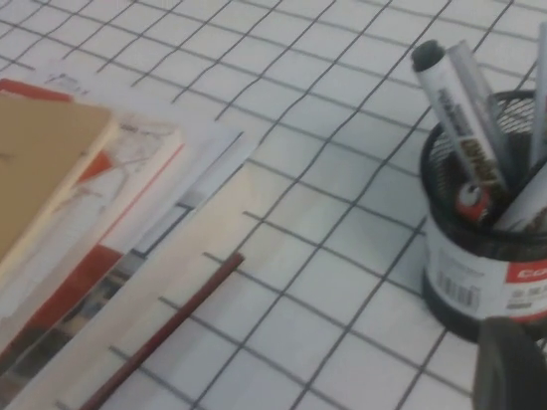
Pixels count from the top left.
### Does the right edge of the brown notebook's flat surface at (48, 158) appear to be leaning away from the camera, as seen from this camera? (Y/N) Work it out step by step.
Normal (right, down, forward): x=-0.21, y=-0.64, z=-0.74
Result: N

